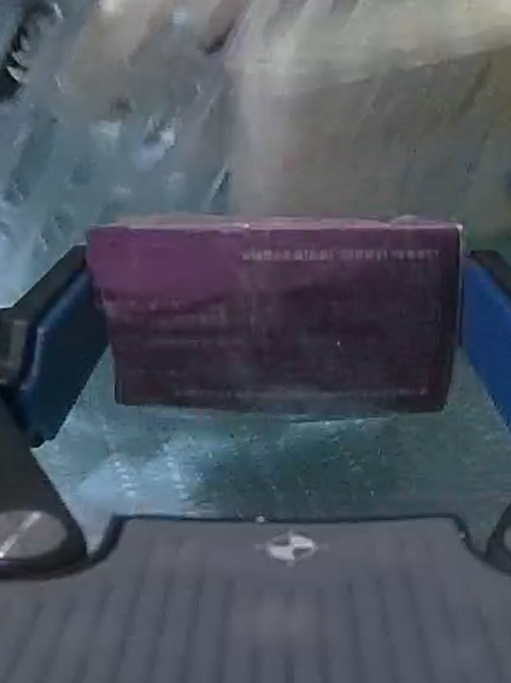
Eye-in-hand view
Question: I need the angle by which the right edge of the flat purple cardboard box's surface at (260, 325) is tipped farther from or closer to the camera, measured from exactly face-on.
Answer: 2° farther

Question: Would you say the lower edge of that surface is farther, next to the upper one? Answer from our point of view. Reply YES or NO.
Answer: YES

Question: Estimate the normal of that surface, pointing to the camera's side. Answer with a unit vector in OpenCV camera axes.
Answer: [0.03, 0.38, -0.92]

